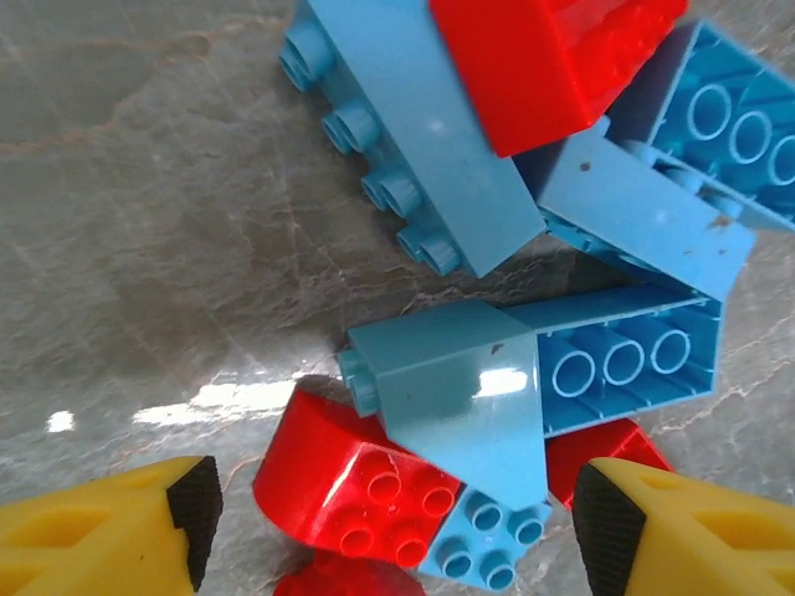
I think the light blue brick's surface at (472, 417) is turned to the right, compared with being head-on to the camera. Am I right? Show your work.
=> Normal (right, down, forward): [0.28, 0.26, -0.93]
Result: yes
